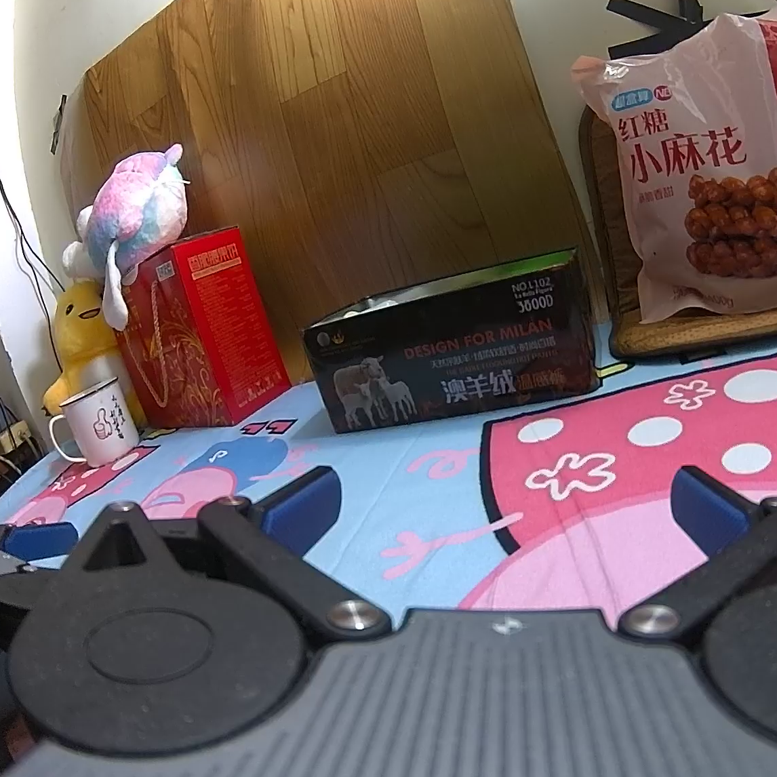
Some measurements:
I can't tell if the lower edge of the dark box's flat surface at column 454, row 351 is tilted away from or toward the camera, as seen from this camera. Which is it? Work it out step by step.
Normal (right, down, forward): (-0.39, 0.36, -0.85)
Result: away
